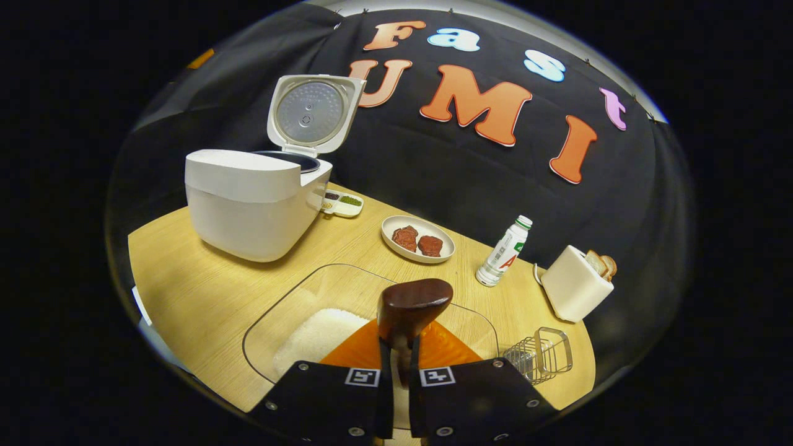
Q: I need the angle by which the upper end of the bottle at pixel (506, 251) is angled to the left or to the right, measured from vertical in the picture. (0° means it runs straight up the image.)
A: Right by 34°.
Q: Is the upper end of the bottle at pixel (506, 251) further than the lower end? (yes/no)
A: No.
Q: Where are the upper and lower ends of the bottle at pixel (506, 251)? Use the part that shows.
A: (527, 217) and (482, 283)
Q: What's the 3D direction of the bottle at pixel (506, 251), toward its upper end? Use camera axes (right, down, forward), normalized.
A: (0.37, -0.88, -0.30)
